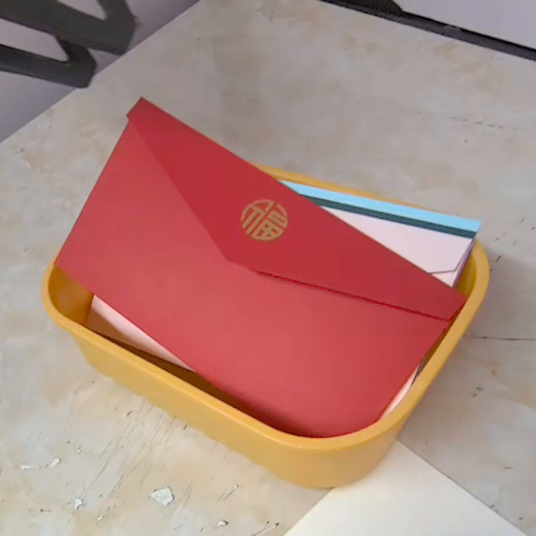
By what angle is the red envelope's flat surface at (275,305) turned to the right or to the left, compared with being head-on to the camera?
11° left

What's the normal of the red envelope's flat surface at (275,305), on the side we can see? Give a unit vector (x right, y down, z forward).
(-0.21, -0.27, -0.94)

